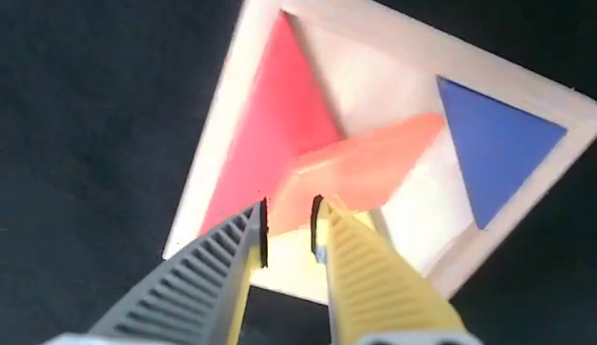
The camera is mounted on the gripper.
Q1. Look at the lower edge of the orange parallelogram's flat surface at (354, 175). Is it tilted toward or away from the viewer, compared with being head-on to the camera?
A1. away

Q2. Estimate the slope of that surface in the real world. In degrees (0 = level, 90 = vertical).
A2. 4°

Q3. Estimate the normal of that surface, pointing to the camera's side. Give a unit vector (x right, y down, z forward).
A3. [0.04, 0.65, -0.76]

